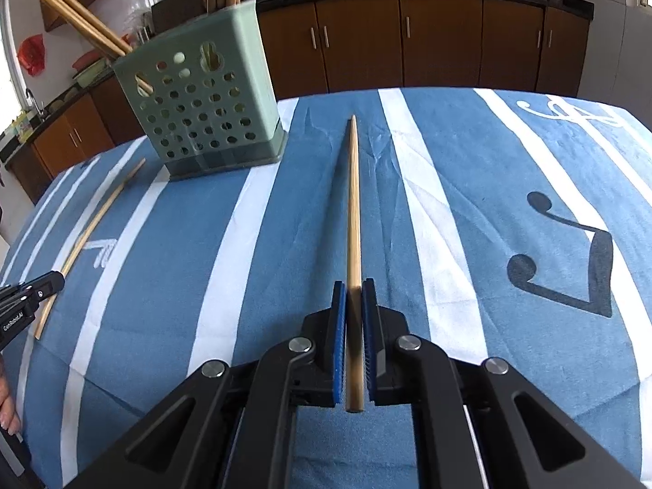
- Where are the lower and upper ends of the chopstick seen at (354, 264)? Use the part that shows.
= (354, 412) and (353, 114)
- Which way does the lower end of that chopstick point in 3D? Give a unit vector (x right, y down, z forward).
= [-0.06, 0.77, -0.63]
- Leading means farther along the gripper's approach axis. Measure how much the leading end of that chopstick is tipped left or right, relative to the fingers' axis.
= 0°.
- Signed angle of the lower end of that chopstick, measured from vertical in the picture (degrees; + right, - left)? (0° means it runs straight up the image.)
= 0
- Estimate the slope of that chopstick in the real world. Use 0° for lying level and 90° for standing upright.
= 2°.
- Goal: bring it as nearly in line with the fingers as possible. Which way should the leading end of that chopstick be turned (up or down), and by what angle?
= Turn it 30° down.
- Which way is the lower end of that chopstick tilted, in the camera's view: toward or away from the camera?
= Toward.
